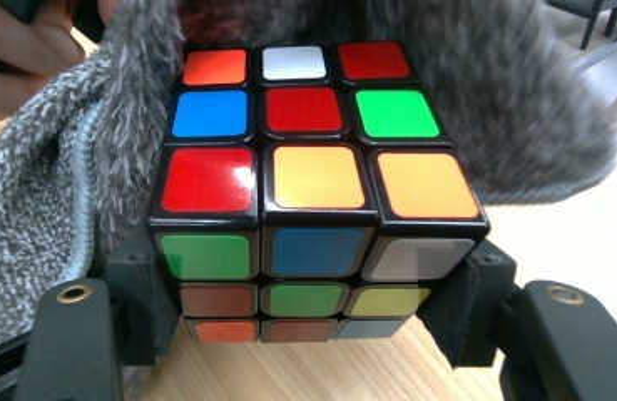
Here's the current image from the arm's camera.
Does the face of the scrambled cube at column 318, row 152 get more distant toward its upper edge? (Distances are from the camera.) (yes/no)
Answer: yes
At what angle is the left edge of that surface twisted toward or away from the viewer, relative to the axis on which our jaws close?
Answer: 1° away
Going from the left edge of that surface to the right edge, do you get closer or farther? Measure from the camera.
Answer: farther
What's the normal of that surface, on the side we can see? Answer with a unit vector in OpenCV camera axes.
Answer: [0.09, -0.56, -0.82]
